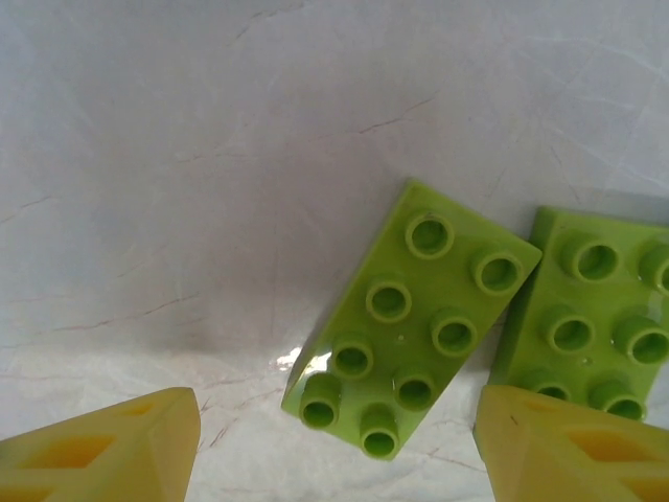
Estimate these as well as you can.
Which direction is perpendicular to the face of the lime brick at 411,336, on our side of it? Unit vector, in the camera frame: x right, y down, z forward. x=-0.08, y=0.26, z=-0.96
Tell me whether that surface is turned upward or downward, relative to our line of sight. Down.
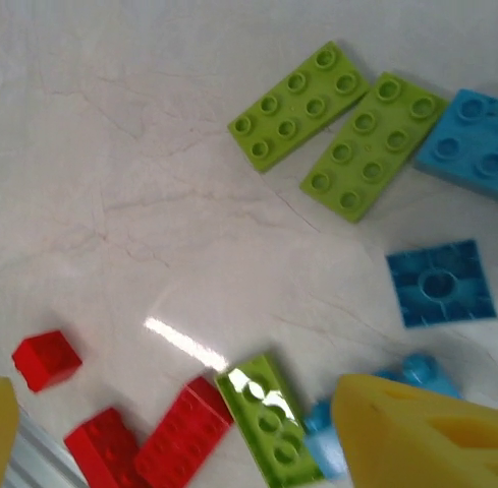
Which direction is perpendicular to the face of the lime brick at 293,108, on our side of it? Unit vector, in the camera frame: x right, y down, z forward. x=-0.28, y=-0.03, z=-0.96
